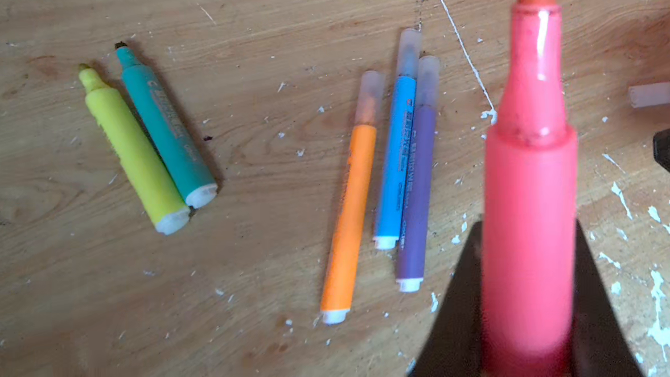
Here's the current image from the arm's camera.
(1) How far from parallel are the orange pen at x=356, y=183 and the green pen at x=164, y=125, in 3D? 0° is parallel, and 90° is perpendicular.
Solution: 42°.
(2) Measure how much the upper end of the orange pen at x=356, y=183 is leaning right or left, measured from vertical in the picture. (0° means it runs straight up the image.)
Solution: Right by 9°.
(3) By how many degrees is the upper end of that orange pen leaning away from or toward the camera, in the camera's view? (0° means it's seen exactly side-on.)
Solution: Away from the camera by 9°.
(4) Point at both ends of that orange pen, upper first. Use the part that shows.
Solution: x=374, y=71 and x=333, y=323
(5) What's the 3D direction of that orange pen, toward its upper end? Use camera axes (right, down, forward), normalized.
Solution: x=0.11, y=-0.98, z=0.13
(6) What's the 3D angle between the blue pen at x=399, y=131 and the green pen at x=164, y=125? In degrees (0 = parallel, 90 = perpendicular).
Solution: 42°.
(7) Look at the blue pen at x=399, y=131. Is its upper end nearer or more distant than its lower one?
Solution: More distant.
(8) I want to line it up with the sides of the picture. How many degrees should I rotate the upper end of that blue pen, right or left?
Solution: Turn it left by 6°.
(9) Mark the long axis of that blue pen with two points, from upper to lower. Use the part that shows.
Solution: x=410, y=29 and x=386, y=249
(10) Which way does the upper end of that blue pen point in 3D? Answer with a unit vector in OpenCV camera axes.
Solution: x=0.11, y=-0.98, z=0.14
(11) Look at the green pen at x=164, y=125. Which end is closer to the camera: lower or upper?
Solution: The lower end.
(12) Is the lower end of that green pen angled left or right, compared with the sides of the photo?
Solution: Right.
